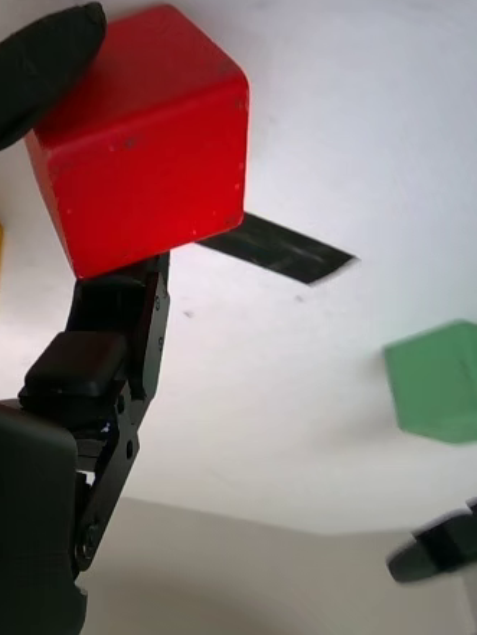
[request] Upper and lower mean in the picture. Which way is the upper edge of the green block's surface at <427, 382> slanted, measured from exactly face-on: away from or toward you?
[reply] away from me
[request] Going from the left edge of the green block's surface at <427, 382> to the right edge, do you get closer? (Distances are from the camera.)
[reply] yes
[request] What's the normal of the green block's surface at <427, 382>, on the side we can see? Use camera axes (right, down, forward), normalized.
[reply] (-0.78, -0.20, -0.59)
